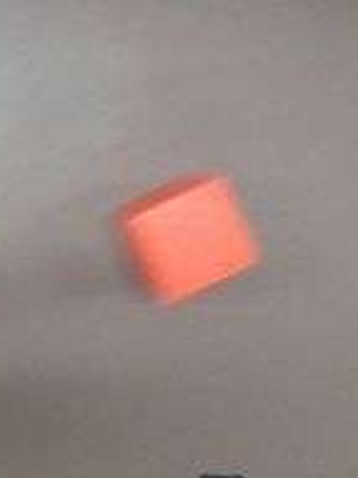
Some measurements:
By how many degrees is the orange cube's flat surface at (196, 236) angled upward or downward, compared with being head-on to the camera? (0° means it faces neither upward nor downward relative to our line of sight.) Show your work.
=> Normal (right, down, forward): [0.30, 0.08, -0.95]
Result: Down by 5 deg.
